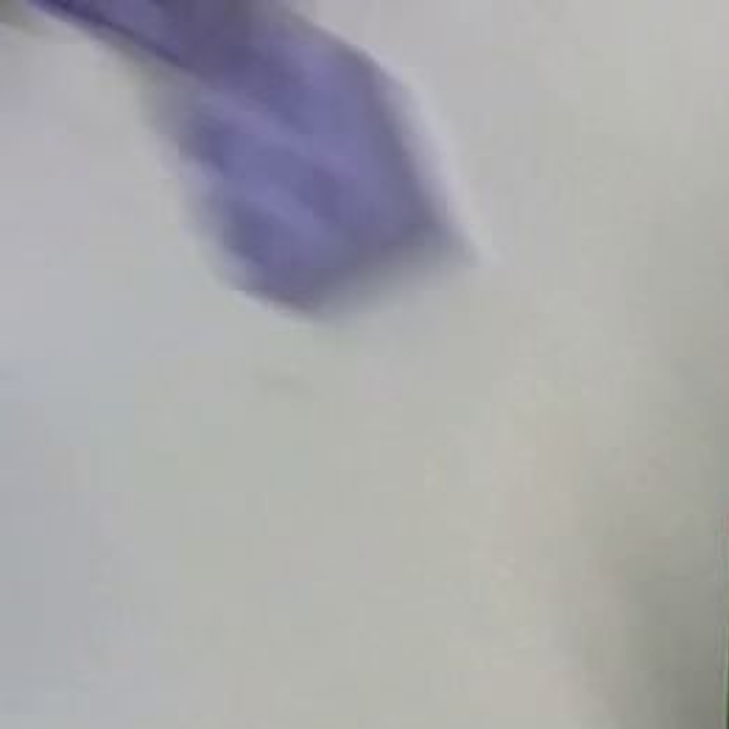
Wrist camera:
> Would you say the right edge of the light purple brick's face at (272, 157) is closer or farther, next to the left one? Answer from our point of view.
closer
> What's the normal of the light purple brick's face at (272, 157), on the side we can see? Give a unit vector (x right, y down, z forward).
x=-0.56, y=-0.04, z=-0.83
